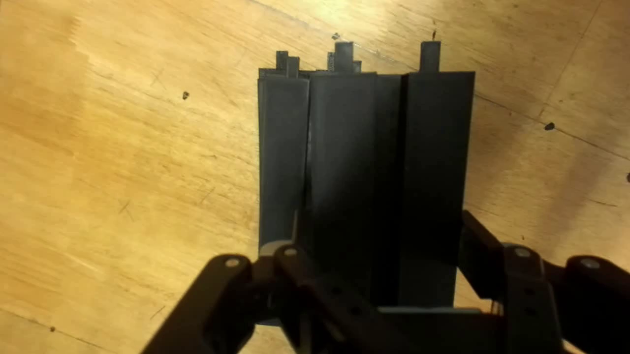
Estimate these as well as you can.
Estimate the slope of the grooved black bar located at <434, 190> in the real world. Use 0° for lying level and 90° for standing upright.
1 degree.
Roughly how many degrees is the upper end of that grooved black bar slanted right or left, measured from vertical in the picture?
Right by 5 degrees.
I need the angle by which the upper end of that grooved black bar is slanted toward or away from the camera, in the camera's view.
Toward by 15 degrees.
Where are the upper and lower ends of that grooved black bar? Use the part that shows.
<445, 72> and <424, 309>
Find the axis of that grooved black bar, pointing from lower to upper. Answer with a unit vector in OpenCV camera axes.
x=0.01, y=-0.98, z=-0.21
